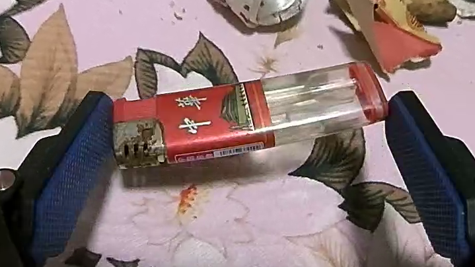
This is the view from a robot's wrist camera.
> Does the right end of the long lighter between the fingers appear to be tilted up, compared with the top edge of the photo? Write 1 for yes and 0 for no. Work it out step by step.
Ends: right (383,85); left (112,141)
Result: 1
